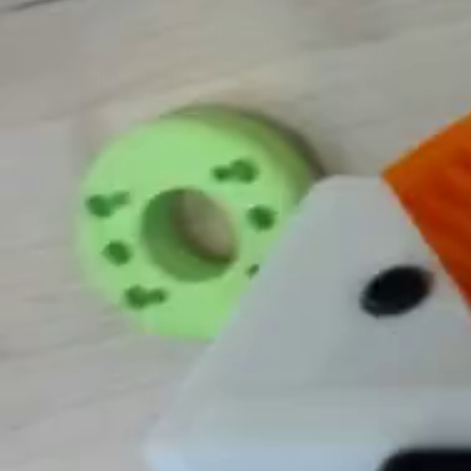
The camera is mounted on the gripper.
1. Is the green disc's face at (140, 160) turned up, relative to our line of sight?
No
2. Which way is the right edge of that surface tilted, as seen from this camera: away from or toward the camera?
Toward
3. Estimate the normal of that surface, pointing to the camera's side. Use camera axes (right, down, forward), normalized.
[-0.51, 0.35, -0.79]
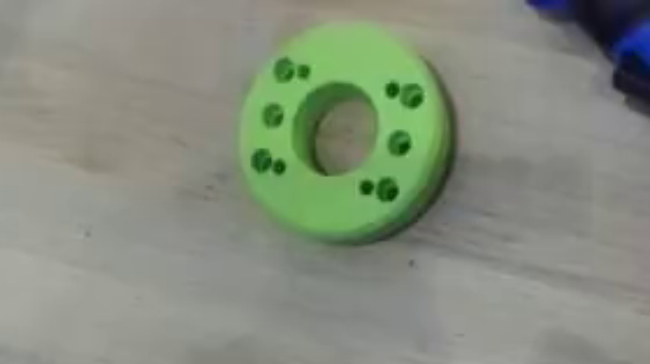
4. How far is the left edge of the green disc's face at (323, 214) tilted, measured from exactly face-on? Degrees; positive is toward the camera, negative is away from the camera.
-23
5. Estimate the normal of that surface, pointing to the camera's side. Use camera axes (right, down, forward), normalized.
[-0.38, -0.24, -0.90]
